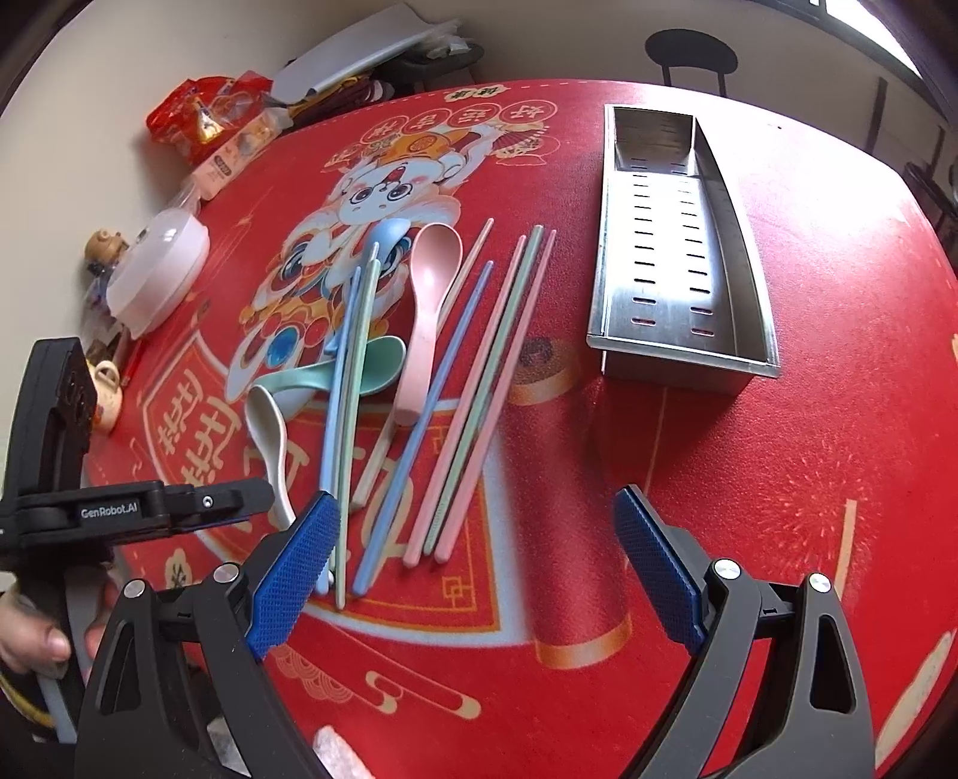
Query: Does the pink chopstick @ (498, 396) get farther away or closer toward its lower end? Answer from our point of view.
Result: Closer.
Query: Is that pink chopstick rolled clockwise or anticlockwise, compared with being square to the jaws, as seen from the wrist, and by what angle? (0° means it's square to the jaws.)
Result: 23 degrees clockwise.
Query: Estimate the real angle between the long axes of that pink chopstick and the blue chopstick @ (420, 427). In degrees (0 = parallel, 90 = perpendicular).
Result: 1 degree.
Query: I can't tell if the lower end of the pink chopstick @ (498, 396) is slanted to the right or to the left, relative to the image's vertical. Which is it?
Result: Left.
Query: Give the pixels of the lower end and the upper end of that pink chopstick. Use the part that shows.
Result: (439, 562) and (554, 230)
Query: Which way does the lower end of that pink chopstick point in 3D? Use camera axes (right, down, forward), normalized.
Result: (-0.33, 0.88, -0.34)
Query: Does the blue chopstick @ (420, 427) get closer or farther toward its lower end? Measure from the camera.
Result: Closer.
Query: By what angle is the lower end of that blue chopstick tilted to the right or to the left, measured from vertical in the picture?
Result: 22 degrees left.
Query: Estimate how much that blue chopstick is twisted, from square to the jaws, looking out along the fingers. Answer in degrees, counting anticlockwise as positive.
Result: -23
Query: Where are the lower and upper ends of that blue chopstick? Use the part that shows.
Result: (356, 595) and (490, 261)
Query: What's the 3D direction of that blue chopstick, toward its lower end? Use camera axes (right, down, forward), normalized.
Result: (-0.32, 0.88, -0.36)
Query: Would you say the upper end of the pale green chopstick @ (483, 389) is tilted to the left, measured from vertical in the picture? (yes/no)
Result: No.
